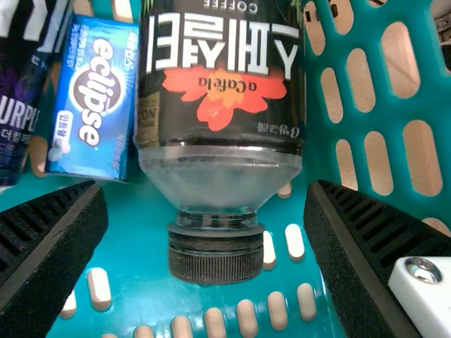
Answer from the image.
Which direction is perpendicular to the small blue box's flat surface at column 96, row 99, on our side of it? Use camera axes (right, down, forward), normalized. (0.17, -0.04, -0.98)
